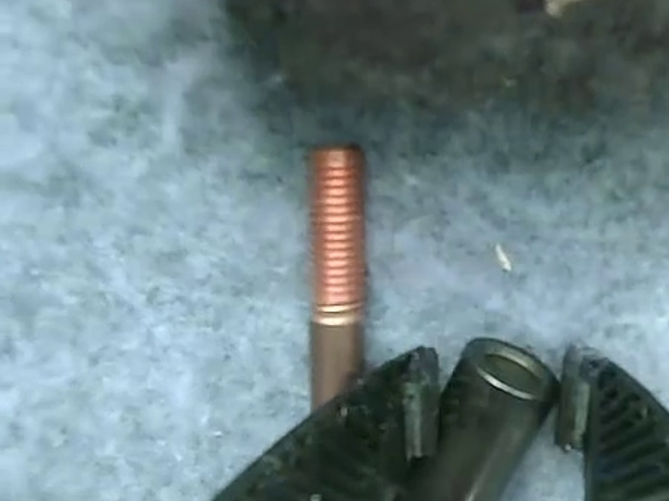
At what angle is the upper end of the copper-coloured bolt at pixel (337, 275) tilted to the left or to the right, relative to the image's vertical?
1 degree left
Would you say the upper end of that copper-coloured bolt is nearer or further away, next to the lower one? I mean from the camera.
nearer
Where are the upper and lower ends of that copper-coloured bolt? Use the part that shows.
(335, 146) and (338, 406)
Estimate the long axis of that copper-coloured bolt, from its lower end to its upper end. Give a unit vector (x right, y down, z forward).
[-0.01, -0.98, -0.20]
